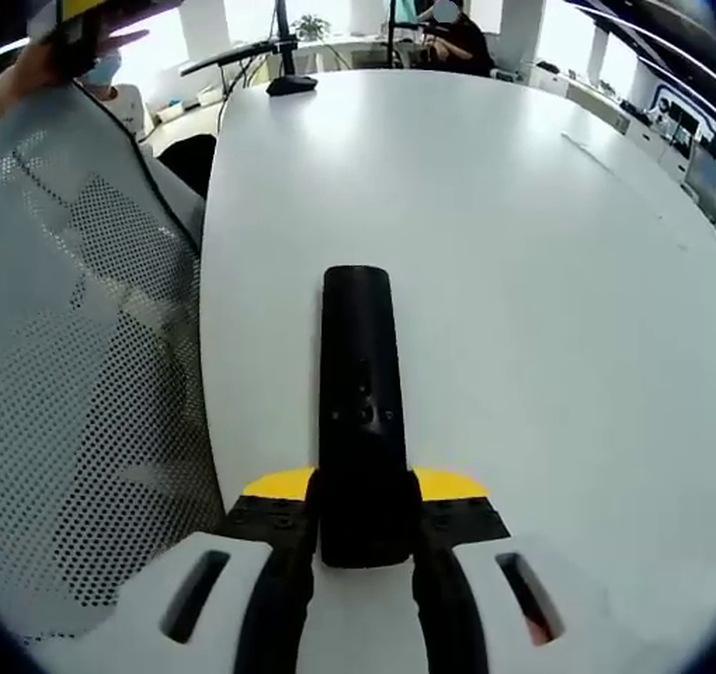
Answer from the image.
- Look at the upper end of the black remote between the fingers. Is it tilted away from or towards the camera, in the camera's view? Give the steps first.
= Ends: upper (354, 266); lower (368, 567)
Axis, lower to upper (right, down, forward): [-0.04, -0.89, 0.45]
Result: away
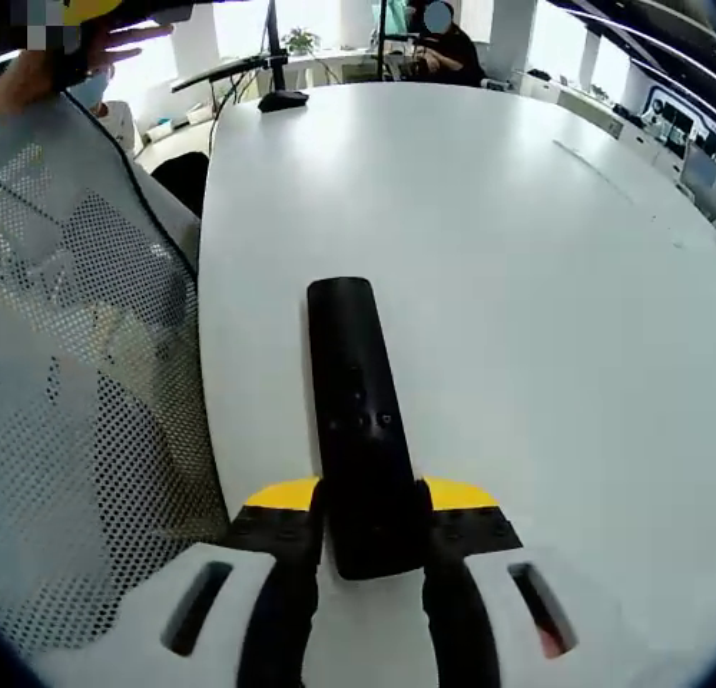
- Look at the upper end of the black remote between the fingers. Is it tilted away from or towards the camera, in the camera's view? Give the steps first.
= Ends: upper (338, 277); lower (388, 575)
Axis, lower to upper (right, down, forward): [-0.15, -0.88, 0.45]
Result: away
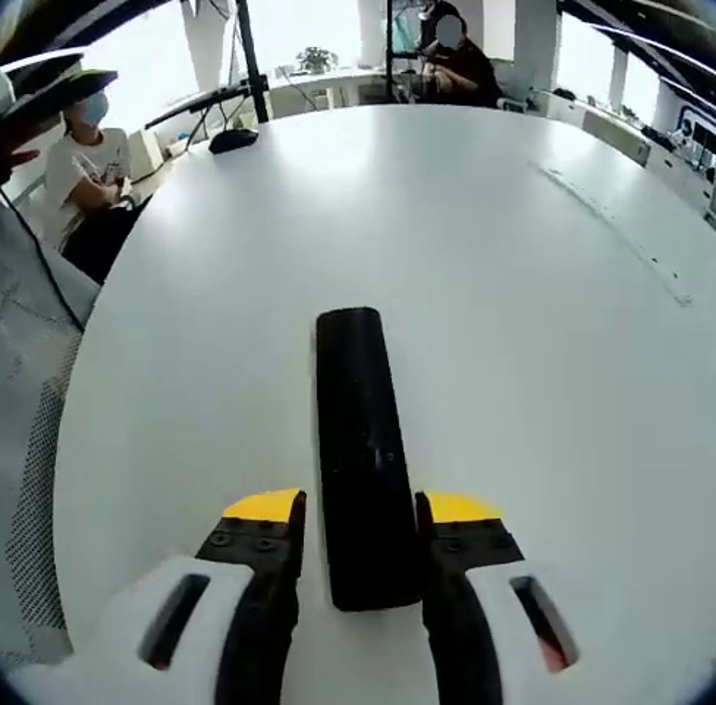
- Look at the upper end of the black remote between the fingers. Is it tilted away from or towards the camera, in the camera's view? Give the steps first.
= Ends: upper (347, 309); lower (375, 609)
Axis, lower to upper (right, down, forward): [-0.08, -0.82, 0.56]
Result: away
